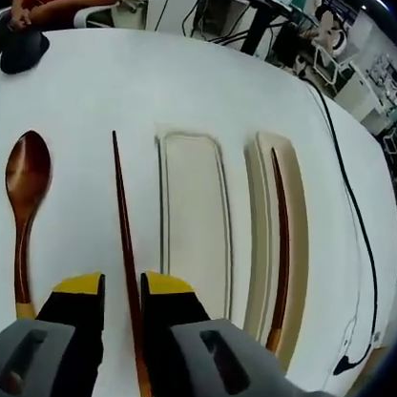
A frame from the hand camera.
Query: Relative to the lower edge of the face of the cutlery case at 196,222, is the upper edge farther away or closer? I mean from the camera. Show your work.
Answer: Normal (right, down, forward): (0.36, -0.31, -0.88)
Result: farther away
